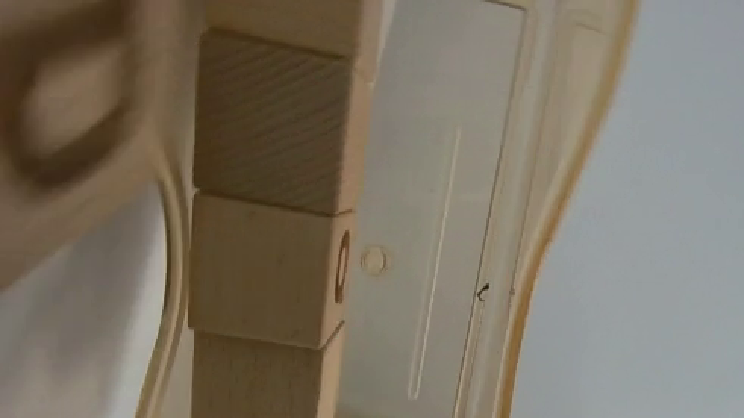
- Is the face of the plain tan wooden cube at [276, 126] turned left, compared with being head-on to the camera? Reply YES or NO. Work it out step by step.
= Normal (right, down, forward): [-0.13, 0.09, -0.99]
Result: YES
